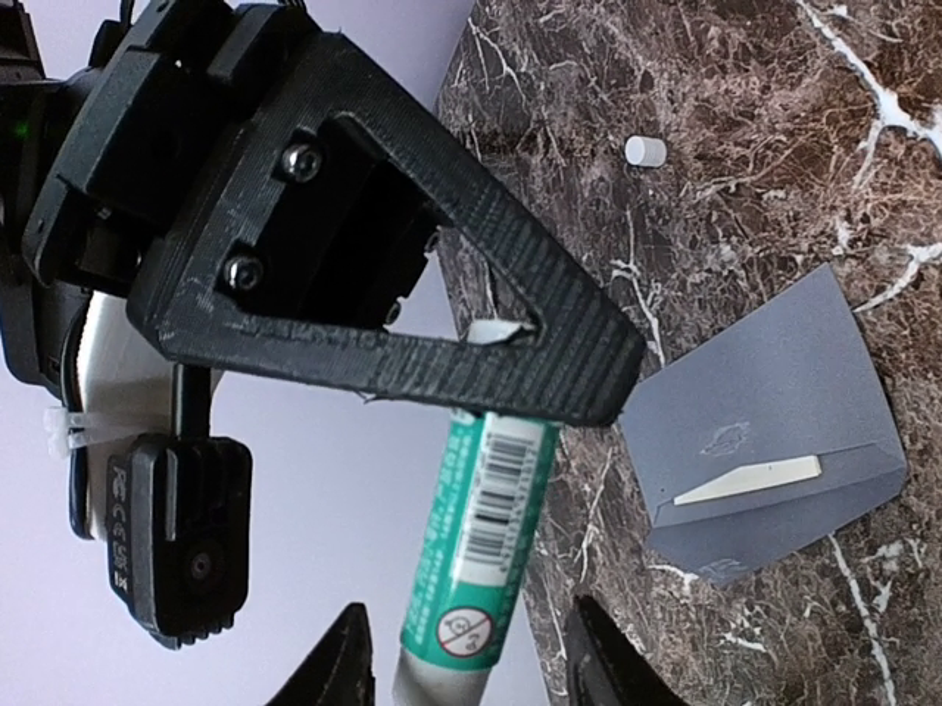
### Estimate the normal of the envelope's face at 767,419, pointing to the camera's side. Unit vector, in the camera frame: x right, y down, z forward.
x=-0.92, y=0.14, z=-0.37

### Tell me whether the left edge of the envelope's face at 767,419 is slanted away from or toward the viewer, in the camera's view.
away from the viewer

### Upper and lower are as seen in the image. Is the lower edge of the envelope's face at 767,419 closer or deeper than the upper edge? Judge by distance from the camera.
deeper

